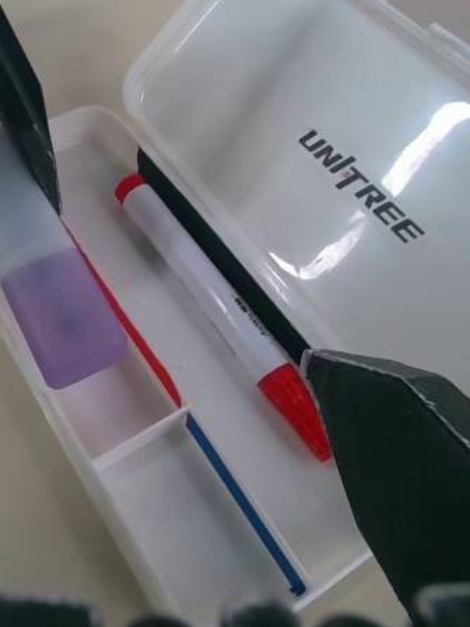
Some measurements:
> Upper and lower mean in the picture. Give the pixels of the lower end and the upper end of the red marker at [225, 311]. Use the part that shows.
[334, 455] and [125, 179]
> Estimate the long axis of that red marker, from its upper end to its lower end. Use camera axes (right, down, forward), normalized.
(0.56, 0.76, -0.32)
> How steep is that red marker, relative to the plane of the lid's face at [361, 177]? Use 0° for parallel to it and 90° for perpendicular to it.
3°
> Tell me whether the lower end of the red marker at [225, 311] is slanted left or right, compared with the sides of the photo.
Right
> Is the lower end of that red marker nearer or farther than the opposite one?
Nearer
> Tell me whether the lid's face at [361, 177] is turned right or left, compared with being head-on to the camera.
Left
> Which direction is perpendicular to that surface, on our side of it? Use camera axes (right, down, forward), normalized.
(-0.39, -0.03, -0.92)
